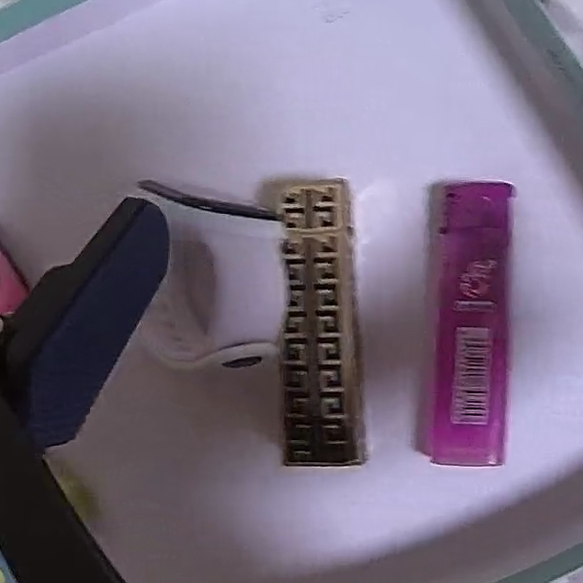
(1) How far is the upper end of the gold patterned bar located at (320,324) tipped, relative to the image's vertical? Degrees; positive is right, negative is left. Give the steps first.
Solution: Ends: upper (315,179); lower (330,467)
Result: -3
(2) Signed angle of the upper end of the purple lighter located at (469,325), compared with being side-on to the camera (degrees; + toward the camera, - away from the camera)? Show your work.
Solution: Ends: upper (469,181); lower (466,467)
Axis, lower to upper (right, down, forward): [0.11, -0.98, 0.16]
Result: -7
